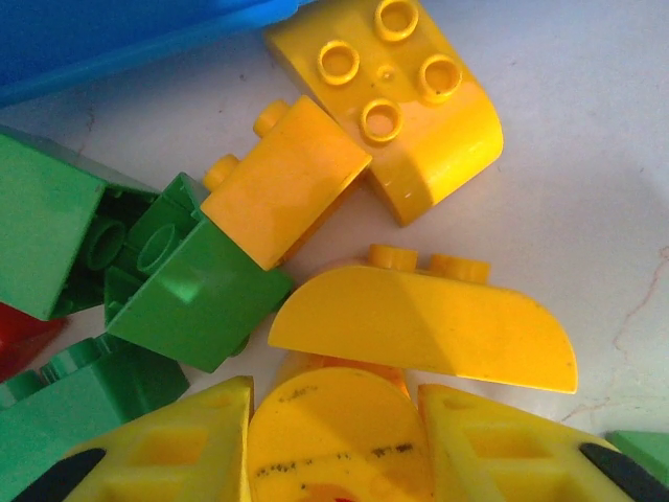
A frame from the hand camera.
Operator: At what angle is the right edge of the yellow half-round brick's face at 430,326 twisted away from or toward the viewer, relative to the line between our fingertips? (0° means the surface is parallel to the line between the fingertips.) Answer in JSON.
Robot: {"direction": "away", "degrees": 1}
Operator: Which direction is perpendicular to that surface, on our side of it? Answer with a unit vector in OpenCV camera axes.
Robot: x=-0.01, y=0.03, z=-1.00
